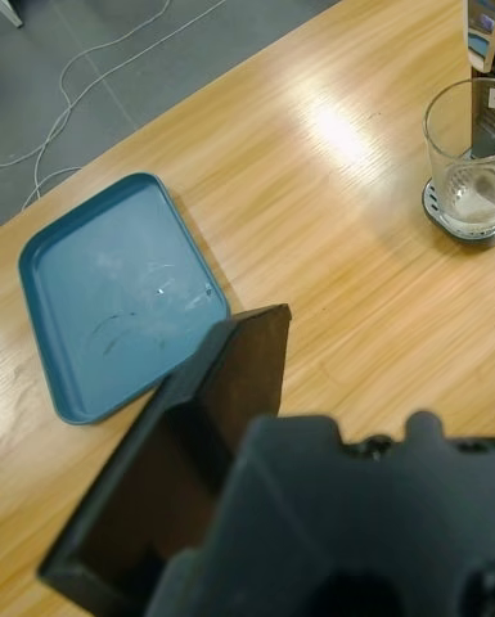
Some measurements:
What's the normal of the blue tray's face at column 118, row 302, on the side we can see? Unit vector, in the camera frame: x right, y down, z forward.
(-0.48, -0.39, -0.79)
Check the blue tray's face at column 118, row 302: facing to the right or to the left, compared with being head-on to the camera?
Left
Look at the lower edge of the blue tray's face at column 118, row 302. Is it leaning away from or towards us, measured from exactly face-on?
Towards
